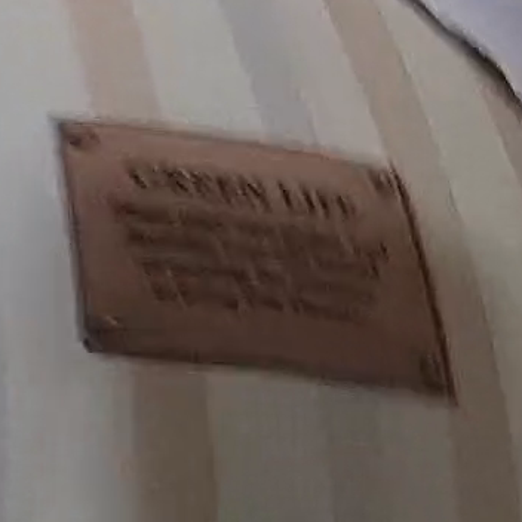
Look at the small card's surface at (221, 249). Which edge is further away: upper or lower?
upper
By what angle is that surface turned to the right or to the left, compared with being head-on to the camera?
right by 21°
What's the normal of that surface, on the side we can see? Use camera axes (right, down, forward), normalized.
x=0.35, y=-0.51, z=-0.79
